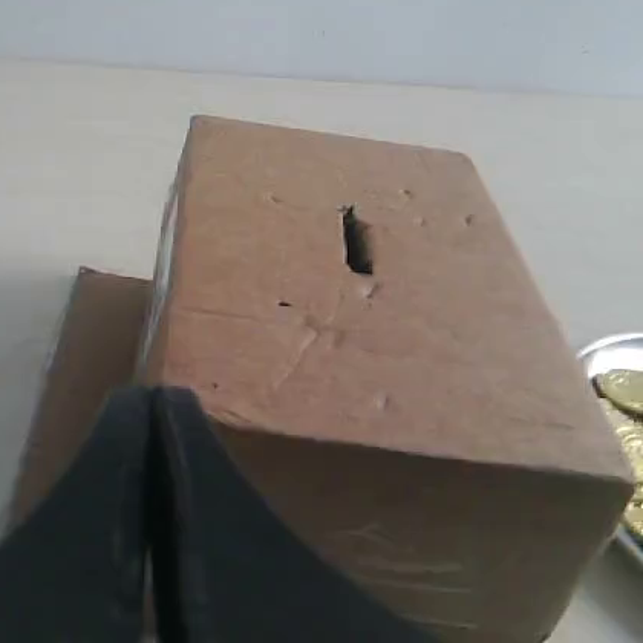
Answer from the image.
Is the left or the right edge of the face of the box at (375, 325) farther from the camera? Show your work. Normal (right, down, forward): [0.23, -0.74, -0.63]
Result: Right
